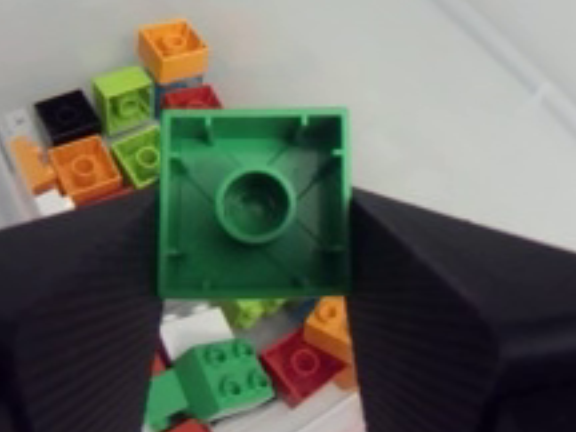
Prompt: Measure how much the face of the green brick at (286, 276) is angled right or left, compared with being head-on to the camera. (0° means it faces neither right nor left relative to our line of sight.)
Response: Right by 5 degrees

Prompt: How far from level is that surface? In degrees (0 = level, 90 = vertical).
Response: 20 degrees

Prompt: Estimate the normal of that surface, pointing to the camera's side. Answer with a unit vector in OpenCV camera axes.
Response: (0.09, -0.21, -0.97)

